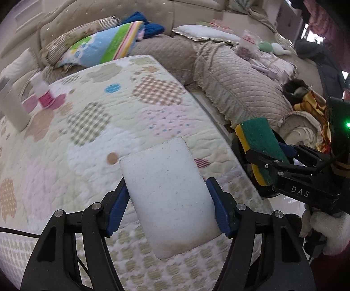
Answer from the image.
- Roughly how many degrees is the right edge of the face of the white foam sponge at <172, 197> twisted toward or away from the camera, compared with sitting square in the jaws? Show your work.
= Normal (right, down, forward): x=0.03, y=-0.39, z=-0.92
Line between the fingertips: x=1.00, y=0.01, z=0.06
Result: 1 degree toward
